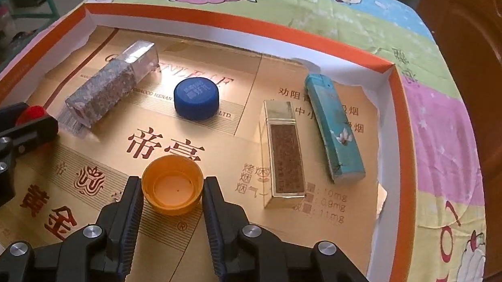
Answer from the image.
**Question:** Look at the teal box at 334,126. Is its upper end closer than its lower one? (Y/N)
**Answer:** N

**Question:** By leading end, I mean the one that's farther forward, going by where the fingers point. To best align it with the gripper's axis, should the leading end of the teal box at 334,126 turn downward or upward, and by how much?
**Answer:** Turn it down by 37°.

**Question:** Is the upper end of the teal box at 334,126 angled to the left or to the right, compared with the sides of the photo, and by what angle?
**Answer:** Left by 19°.

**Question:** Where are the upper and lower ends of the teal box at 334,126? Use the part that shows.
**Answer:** 312,71 and 350,182

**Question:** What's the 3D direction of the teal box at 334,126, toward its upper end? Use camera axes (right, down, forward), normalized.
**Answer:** [-0.10, -0.83, 0.54]

